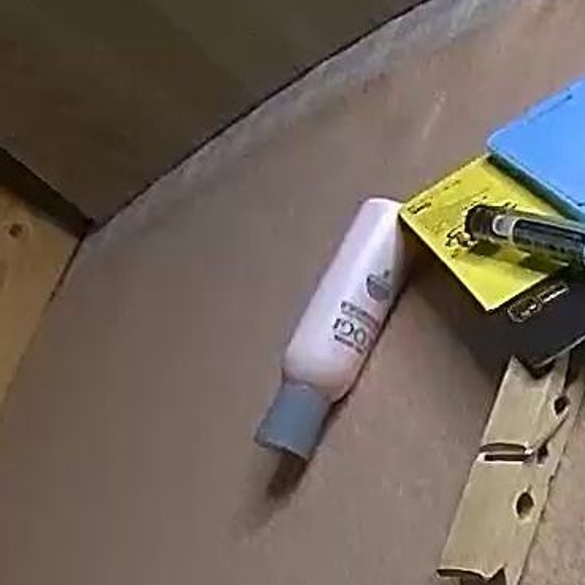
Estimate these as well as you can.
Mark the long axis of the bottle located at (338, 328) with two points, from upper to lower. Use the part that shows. (400, 205) and (281, 453)
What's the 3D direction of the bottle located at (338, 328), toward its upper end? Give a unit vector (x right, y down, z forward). x=0.40, y=-0.89, z=0.21
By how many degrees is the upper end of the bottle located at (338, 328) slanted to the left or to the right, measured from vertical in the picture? 25° right
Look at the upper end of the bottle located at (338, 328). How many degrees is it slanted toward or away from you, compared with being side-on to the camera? 11° away
